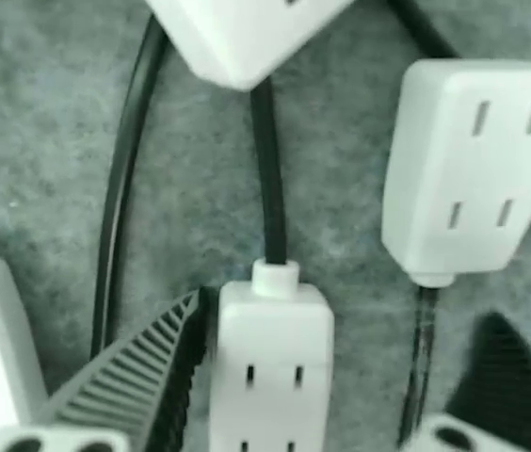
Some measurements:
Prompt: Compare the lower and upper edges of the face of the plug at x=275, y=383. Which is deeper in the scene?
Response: the lower edge

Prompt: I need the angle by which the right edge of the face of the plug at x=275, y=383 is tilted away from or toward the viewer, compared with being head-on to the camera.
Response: away from the viewer by 10°

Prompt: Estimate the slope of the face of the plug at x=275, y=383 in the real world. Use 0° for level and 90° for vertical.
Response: 3°

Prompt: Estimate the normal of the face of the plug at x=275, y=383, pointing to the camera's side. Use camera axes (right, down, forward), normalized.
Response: (0.12, 0.22, -0.97)

